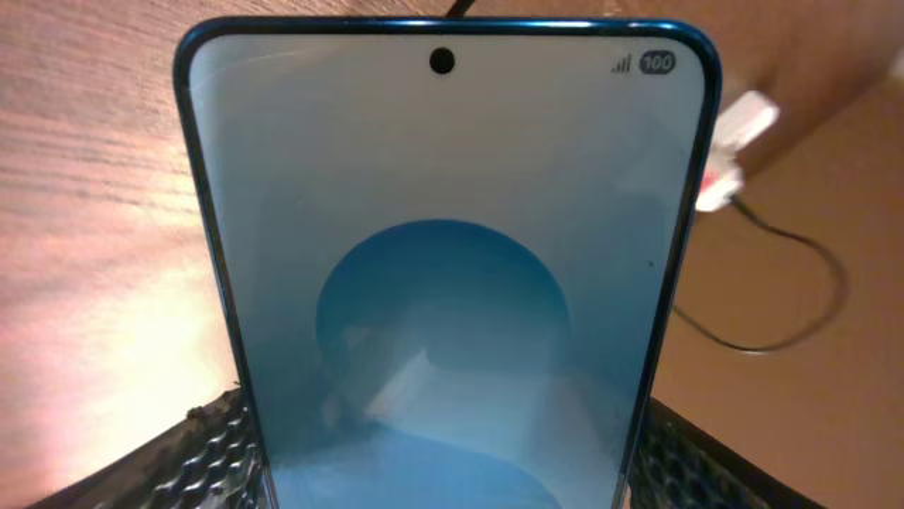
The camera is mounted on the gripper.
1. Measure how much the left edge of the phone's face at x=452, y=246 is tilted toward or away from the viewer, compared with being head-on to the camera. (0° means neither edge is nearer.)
away from the viewer by 2 degrees
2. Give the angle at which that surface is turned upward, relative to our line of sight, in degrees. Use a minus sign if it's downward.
-21
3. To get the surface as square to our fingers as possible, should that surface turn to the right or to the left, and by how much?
turn it to the right by 2 degrees
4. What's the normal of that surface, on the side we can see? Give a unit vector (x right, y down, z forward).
(-0.04, 0.38, -0.92)
